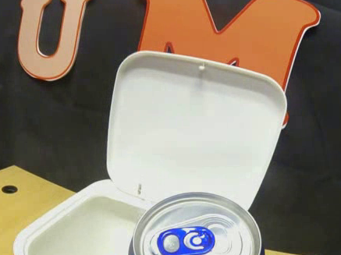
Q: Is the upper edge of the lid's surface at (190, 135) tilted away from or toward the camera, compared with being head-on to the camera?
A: toward the camera
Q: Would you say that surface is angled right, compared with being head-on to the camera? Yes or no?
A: no
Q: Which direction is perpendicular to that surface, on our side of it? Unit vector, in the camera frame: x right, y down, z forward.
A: x=-0.32, y=0.19, z=-0.93
